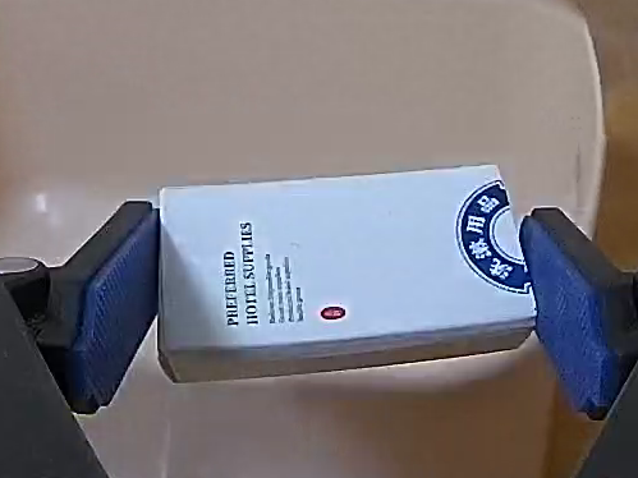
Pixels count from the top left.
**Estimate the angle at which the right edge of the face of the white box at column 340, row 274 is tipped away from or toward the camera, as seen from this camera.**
Away by 3 deg.

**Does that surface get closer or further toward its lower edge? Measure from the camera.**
Closer.

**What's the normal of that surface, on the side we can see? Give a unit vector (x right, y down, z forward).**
[0.02, -0.42, -0.91]

